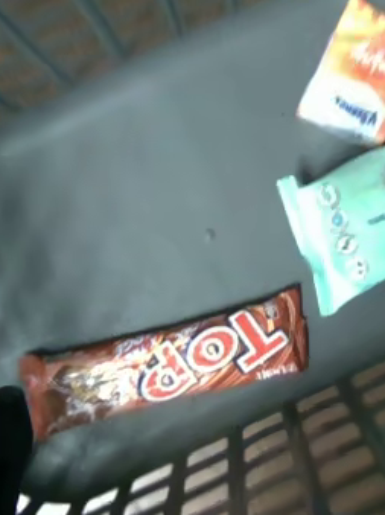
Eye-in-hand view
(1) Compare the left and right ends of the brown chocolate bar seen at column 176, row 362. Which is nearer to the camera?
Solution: Right
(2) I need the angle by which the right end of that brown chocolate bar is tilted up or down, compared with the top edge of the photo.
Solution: Up by 15 degrees
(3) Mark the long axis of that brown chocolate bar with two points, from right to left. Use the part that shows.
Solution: column 311, row 326 and column 24, row 402
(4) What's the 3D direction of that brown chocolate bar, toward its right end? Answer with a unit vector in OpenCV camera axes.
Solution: (0.96, -0.25, -0.12)
